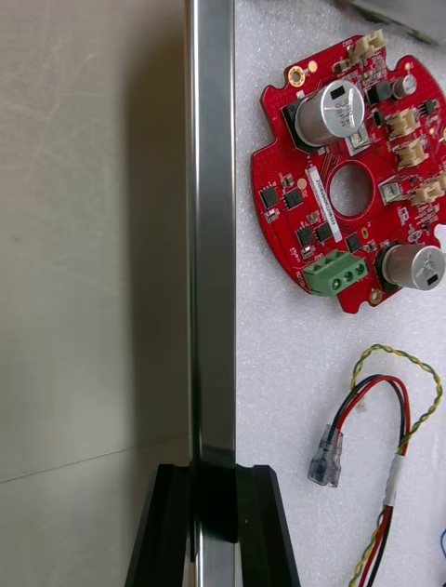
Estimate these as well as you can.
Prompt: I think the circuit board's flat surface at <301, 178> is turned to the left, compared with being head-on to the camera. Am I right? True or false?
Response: False

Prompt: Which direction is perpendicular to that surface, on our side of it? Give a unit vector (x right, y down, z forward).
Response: (0.35, 0.13, -0.93)

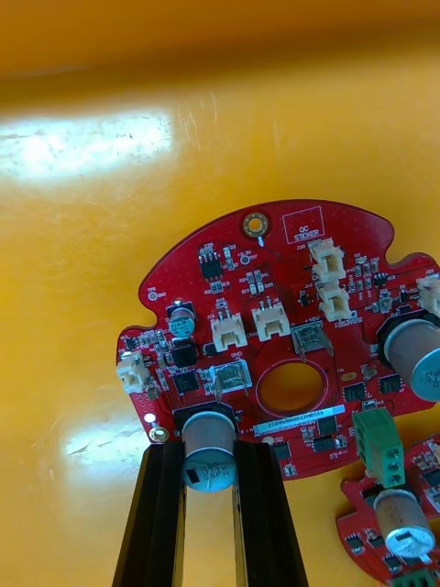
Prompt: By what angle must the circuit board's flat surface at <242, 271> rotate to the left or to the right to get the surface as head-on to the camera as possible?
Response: Turn it left by 7 degrees

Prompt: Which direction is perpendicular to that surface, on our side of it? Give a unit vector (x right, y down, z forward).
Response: (0.06, 0.31, -0.95)

